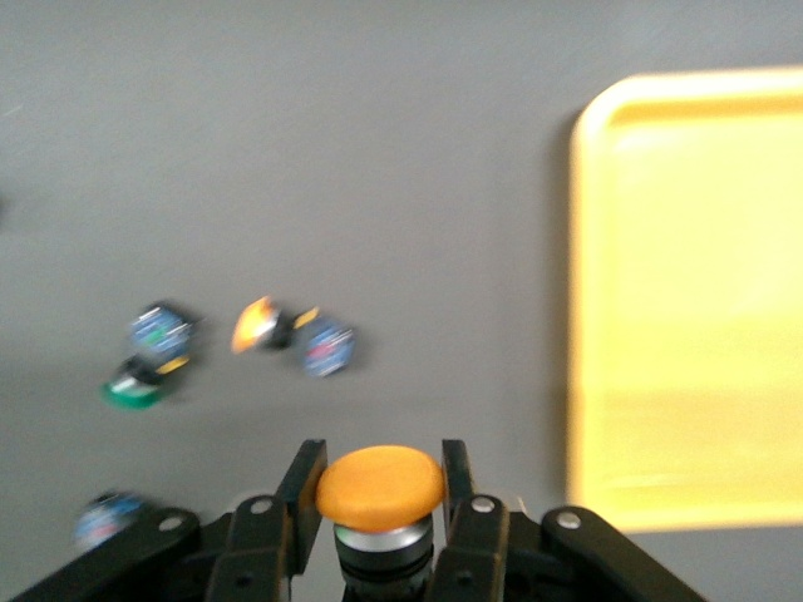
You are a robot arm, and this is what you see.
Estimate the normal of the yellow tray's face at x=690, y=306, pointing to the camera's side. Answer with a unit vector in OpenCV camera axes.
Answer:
(0.00, 0.19, -0.98)
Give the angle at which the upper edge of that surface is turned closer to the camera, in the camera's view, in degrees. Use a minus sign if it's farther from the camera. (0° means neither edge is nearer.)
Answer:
13
